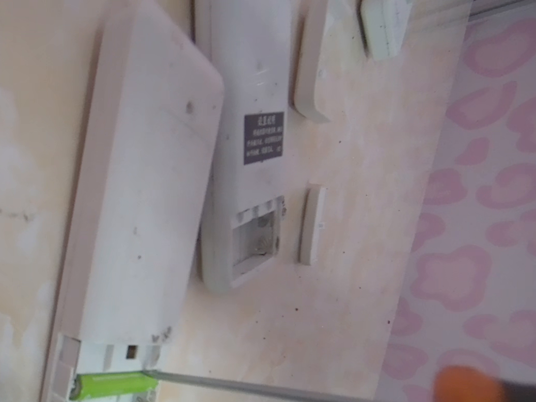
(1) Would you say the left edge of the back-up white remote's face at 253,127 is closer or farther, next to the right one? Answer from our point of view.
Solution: Closer.
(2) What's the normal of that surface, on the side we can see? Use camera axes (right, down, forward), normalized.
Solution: (0.92, 0.02, -0.40)
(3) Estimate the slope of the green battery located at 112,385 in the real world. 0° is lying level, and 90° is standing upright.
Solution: 1 deg.
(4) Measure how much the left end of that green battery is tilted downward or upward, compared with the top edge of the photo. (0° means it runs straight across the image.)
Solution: 6 deg down.
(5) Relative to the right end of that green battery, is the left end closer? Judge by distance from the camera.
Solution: Yep.
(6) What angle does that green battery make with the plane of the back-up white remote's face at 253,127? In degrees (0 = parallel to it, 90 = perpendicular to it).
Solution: 1 deg.
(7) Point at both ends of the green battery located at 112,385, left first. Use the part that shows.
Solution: 69,389 and 158,380
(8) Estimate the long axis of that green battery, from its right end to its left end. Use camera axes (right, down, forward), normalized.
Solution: (-0.37, -0.26, -0.89)
